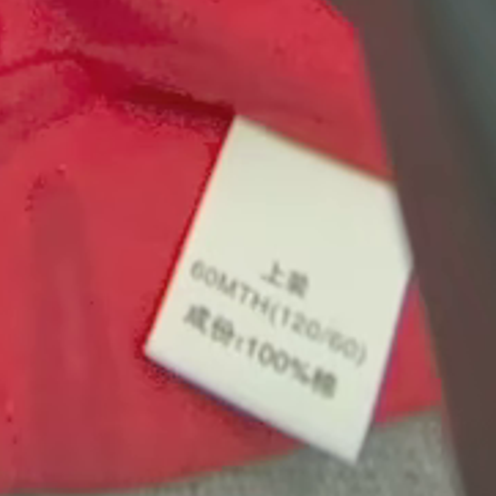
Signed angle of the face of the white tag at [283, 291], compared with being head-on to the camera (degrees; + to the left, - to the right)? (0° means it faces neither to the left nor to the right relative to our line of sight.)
-13
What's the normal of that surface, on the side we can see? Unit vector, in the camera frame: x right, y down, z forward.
x=0.20, y=-0.16, z=-0.97
